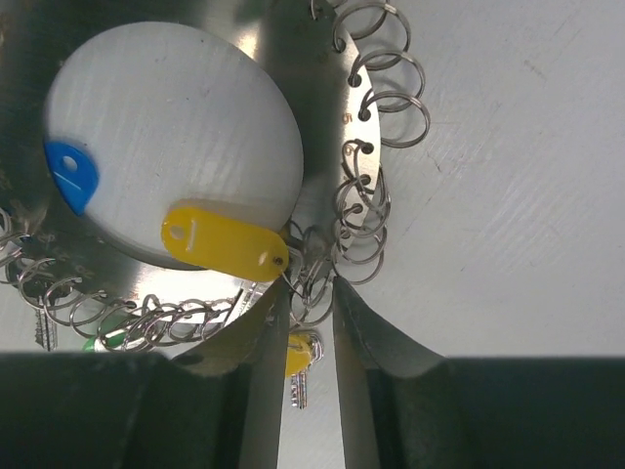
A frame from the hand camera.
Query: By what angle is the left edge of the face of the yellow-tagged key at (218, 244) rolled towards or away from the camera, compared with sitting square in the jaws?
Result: Away from the camera by 2°
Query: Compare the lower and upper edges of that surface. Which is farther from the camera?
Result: The lower edge
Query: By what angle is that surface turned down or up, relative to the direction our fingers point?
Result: Up by 33°
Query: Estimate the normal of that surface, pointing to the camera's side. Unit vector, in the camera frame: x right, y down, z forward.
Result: [-0.04, 0.28, -0.96]
